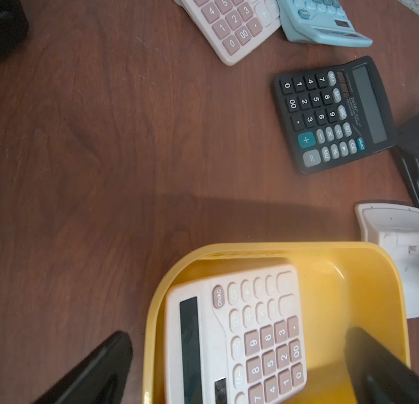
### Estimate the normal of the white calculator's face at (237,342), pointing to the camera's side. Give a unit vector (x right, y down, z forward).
(0.38, -0.11, -0.92)

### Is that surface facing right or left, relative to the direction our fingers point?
Right.

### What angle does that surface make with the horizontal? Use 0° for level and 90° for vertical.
7 degrees.

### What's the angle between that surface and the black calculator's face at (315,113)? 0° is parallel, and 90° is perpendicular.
16 degrees.

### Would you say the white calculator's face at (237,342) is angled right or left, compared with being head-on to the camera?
Right.

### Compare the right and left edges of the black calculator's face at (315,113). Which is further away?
Right.

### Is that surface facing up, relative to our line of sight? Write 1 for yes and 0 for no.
1

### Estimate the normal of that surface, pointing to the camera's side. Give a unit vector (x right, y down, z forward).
(0.12, -0.12, -0.98)

